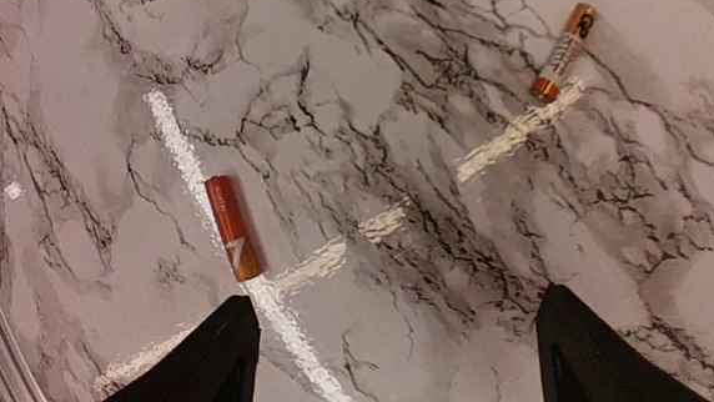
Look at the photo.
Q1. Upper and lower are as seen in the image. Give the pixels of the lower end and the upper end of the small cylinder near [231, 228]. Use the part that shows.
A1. [250, 278] and [214, 176]

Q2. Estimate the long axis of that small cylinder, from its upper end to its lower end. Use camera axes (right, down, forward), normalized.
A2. (0.35, 0.94, 0.02)

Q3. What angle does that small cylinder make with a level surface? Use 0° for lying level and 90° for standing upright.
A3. 2°

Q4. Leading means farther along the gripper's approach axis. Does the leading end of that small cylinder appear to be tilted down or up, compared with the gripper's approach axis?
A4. up

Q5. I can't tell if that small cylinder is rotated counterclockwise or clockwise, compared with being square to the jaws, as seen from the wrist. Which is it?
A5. counterclockwise

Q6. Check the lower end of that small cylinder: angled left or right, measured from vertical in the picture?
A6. right

